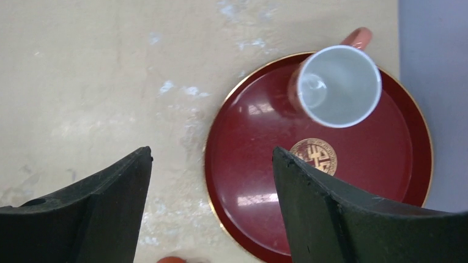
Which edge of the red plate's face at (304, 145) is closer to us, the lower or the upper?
the upper edge

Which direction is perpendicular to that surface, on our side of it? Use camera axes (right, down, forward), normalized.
[0.04, 0.12, -0.99]

